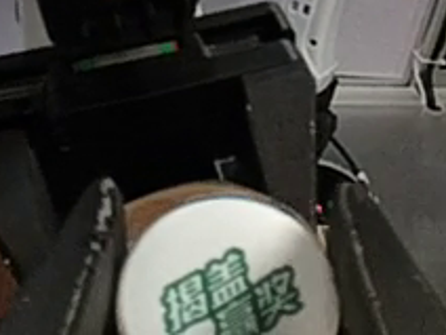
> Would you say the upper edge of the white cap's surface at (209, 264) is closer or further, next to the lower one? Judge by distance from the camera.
Further.
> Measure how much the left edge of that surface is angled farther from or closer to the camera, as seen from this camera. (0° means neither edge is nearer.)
1° closer.
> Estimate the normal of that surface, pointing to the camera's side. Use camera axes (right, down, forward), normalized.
(0.04, -0.41, -0.91)
